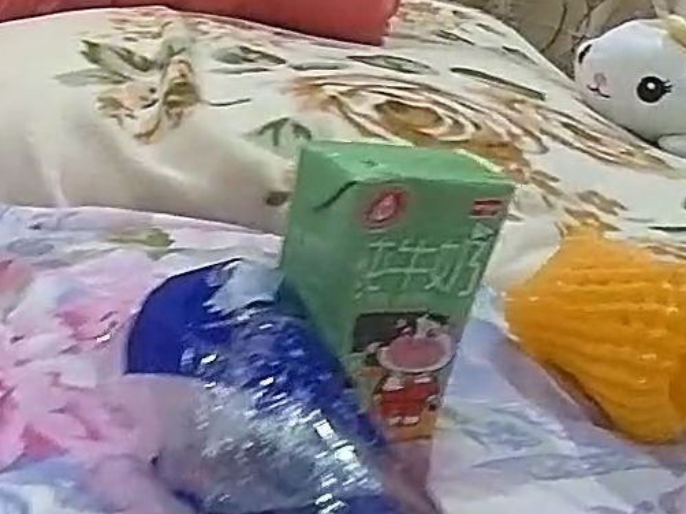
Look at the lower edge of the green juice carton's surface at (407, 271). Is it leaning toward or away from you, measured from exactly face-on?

Away from me

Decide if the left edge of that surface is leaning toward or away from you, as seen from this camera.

Toward me

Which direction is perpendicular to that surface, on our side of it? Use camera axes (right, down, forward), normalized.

x=0.41, y=0.47, z=-0.78

